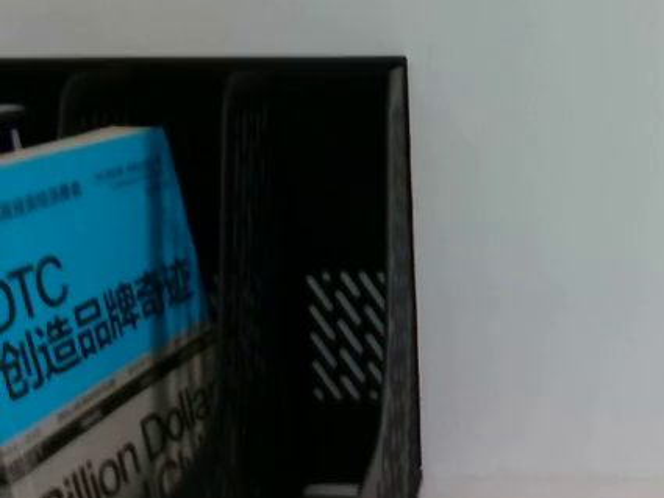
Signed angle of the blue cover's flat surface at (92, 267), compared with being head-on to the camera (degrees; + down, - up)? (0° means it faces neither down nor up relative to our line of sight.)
-5

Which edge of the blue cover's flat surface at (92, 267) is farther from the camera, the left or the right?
Right

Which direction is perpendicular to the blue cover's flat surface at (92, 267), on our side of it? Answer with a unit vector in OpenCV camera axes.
[0.93, -0.07, -0.35]

